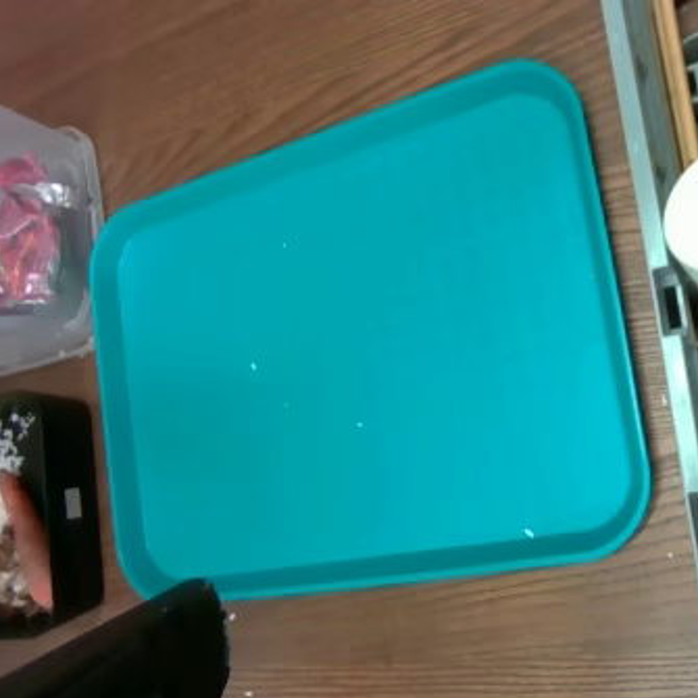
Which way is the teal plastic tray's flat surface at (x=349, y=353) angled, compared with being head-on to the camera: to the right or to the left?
left
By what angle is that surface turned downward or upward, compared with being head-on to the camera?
up by 5 deg
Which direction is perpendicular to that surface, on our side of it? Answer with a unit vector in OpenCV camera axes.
(-0.58, -0.08, -0.81)
